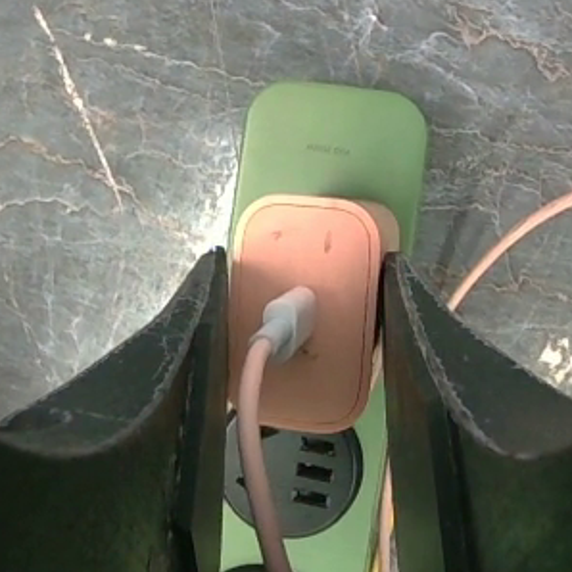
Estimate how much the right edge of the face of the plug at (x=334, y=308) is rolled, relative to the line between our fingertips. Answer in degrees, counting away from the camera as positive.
-5

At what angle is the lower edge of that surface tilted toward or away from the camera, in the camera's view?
Away by 7 degrees.

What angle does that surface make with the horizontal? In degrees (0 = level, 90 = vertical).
5 degrees.

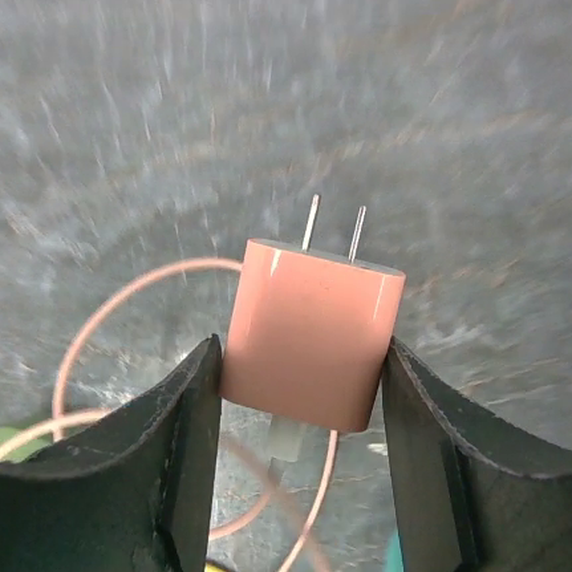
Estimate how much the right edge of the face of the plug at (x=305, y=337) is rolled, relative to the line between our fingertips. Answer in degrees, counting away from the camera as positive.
-2

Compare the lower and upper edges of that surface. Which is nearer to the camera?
Upper.

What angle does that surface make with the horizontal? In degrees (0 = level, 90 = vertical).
10 degrees.

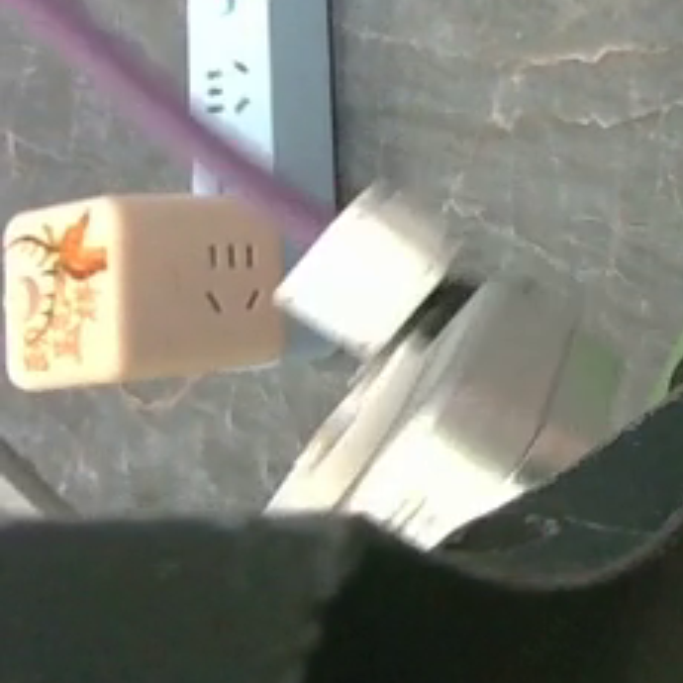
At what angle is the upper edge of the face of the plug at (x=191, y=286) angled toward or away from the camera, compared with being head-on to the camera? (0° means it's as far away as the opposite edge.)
Away by 2 degrees.

